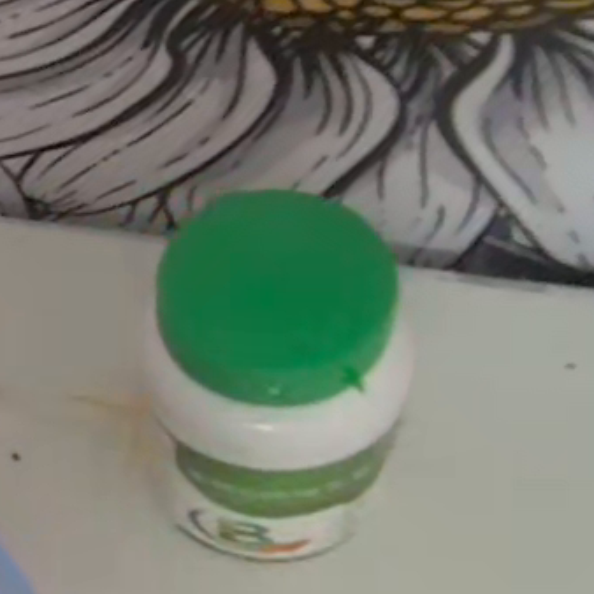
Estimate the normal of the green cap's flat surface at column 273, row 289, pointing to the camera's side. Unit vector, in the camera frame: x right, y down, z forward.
(0.12, -0.27, -0.95)
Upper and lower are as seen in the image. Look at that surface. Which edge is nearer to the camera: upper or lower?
Lower.
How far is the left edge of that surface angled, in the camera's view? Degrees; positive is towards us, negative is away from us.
6
